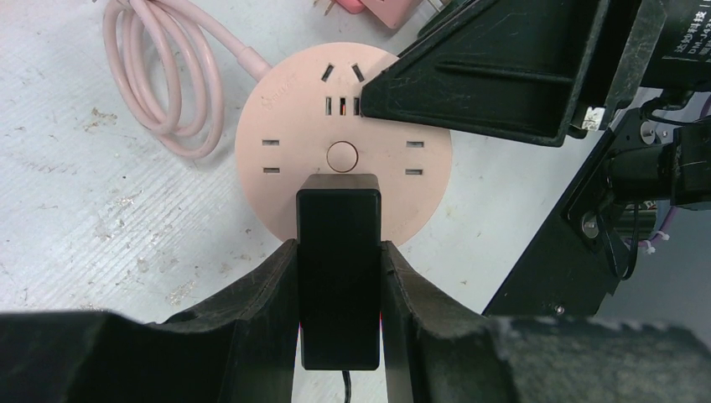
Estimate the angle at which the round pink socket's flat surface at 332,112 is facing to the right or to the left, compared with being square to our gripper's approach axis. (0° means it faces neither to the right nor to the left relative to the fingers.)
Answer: 1° to the left.
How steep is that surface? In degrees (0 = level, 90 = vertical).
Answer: 27°.
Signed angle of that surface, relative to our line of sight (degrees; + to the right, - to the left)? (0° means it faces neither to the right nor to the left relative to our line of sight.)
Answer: -5
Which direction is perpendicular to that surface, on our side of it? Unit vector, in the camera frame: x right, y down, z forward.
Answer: [-0.02, 0.18, -0.98]
